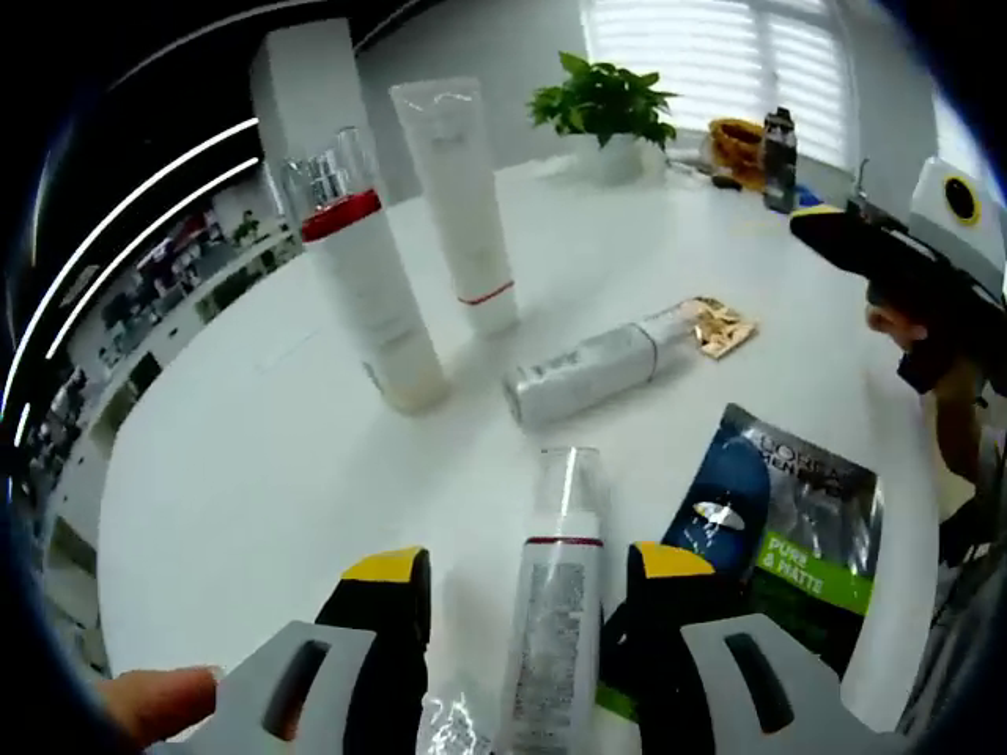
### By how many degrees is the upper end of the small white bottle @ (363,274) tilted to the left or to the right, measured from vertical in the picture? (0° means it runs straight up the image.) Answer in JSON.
{"direction": "left", "degrees": 21}

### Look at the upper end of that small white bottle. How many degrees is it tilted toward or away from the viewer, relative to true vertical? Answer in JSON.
{"direction": "away", "degrees": 3}

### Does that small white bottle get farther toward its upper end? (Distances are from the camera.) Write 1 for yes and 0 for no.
0

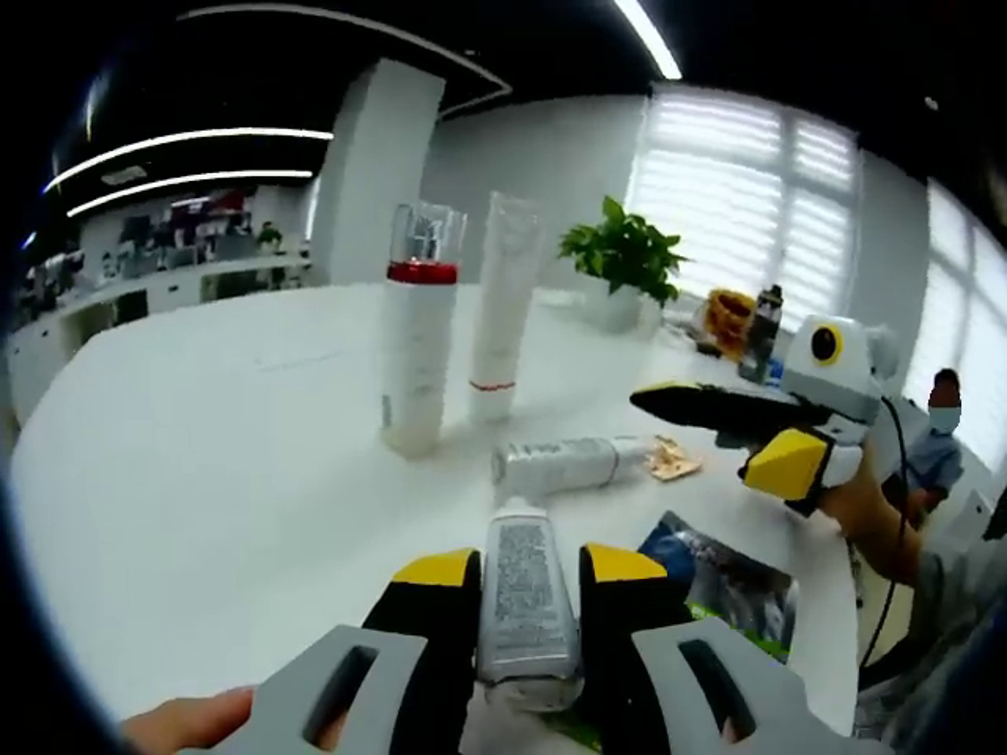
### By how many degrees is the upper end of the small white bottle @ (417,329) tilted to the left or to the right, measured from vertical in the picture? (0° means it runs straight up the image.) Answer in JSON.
{"direction": "right", "degrees": 6}

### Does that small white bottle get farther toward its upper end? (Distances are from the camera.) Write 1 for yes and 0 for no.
0

